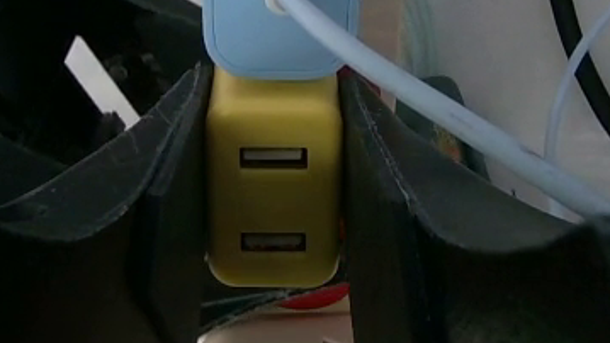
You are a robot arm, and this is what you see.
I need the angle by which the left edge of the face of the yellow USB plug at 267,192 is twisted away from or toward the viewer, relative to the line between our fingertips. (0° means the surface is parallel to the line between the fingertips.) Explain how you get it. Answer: Normal (right, down, forward): x=-0.01, y=0.46, z=-0.89
Line between the fingertips: x=1.00, y=0.00, z=0.03
Result: 2 degrees away from the viewer
